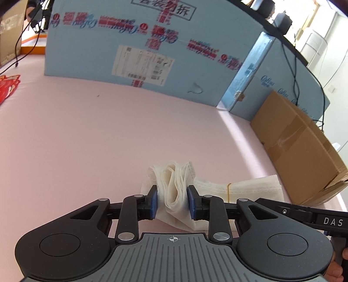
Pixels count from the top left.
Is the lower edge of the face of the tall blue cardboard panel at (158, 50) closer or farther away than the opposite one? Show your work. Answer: Normal (right, down, forward): (0.19, 0.70, -0.69)
Result: farther away
